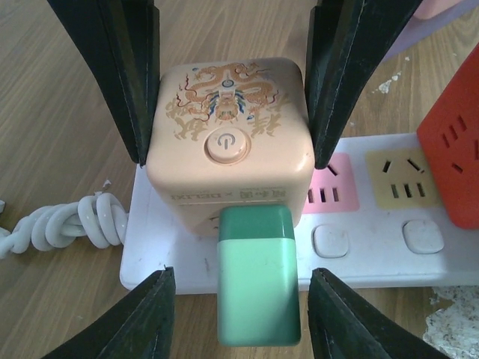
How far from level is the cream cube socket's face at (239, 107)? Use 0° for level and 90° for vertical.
1°
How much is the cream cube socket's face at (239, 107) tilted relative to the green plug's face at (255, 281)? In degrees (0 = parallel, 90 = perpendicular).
2°
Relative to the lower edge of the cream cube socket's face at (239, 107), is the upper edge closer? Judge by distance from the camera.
no
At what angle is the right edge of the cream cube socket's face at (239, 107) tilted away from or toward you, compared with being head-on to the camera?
toward by 7°
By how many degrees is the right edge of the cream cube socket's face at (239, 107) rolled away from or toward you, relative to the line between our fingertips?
toward by 4°
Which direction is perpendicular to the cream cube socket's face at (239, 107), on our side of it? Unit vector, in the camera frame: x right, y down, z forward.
x=-0.09, y=-0.46, z=-0.88
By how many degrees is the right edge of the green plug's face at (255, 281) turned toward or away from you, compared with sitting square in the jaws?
toward by 5°
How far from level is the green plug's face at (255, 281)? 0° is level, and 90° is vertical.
2°
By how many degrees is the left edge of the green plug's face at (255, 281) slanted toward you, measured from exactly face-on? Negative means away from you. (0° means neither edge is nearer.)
-3
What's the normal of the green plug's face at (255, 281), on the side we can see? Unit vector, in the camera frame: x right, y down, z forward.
x=-0.10, y=-0.43, z=-0.90
